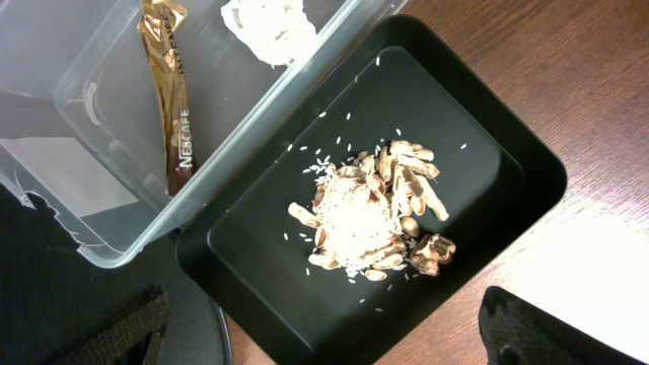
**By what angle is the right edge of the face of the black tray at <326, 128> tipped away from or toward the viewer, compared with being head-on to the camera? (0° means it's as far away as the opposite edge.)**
5 degrees toward the viewer.

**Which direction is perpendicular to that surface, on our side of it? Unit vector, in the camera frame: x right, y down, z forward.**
[-0.10, 0.09, -0.99]

